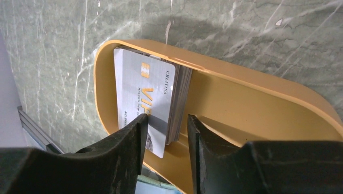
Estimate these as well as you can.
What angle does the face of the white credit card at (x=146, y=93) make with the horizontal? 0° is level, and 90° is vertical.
2 degrees
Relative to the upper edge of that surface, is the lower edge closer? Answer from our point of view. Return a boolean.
false
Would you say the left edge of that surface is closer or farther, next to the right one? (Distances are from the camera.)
farther
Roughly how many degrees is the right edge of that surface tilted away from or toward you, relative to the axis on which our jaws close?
toward me by 32 degrees
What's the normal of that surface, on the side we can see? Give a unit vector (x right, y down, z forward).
[-0.55, 0.30, -0.78]
